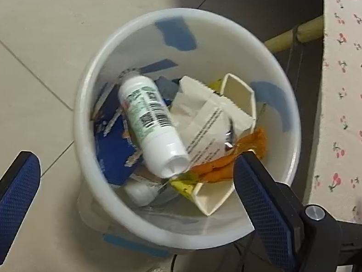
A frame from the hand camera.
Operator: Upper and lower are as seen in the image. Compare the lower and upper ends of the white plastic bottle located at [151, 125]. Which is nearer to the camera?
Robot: Lower
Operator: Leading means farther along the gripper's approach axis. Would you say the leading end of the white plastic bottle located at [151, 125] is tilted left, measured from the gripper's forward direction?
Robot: Yes
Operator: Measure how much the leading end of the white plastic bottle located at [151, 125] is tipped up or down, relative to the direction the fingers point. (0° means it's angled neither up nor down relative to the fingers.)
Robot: 29 deg up
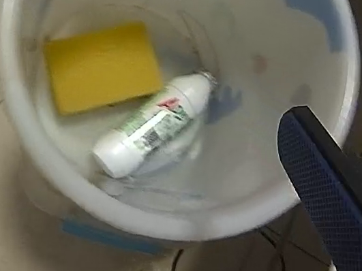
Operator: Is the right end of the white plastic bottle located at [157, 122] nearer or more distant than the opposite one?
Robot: More distant
